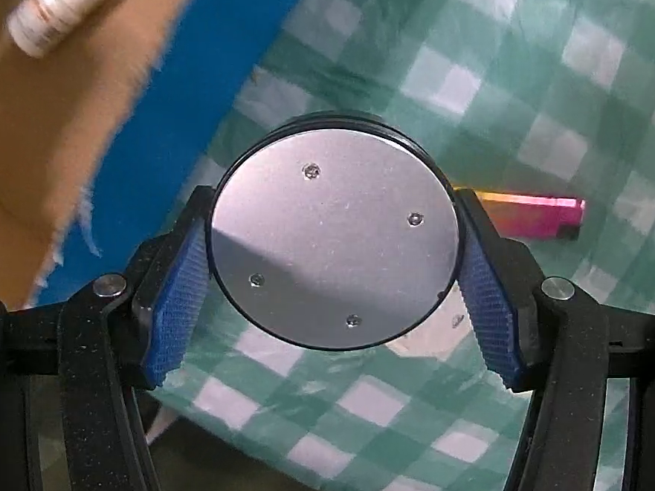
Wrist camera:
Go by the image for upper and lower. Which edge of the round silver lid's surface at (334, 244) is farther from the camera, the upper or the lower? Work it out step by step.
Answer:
Normal (right, down, forward): [-0.05, 0.38, -0.92]
Result: The lower edge
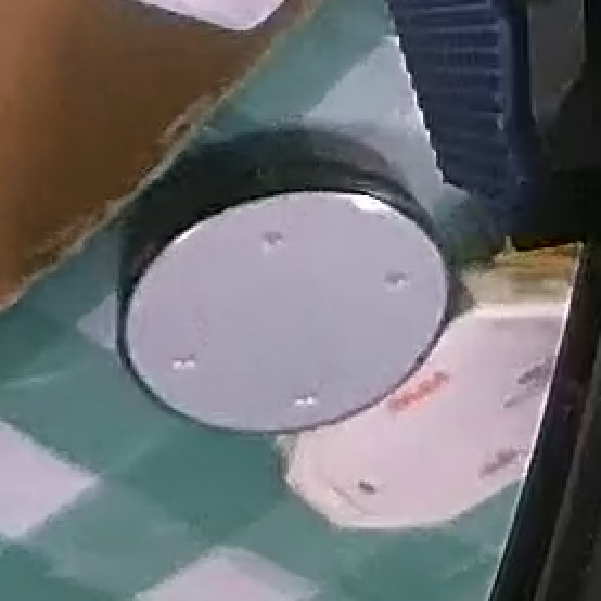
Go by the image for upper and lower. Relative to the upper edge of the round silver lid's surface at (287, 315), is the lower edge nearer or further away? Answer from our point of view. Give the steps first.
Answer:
Normal (right, down, forward): [0.17, 0.57, -0.81]
Result: Further away
